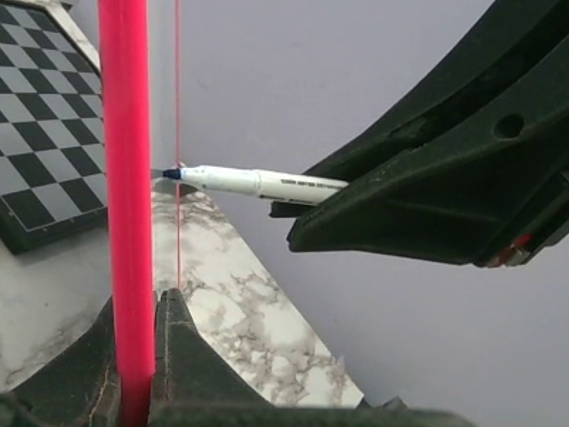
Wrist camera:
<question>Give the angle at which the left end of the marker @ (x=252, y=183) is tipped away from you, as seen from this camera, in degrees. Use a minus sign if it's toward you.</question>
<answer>-34</answer>
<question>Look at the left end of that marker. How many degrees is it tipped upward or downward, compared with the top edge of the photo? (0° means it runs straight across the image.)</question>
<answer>up by 7 degrees</answer>
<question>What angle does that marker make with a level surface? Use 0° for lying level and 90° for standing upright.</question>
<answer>19 degrees</answer>
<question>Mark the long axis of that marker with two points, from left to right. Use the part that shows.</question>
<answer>(x=162, y=172) and (x=345, y=195)</answer>
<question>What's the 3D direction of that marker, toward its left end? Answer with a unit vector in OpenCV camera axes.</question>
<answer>x=-0.79, y=-0.08, z=-0.60</answer>
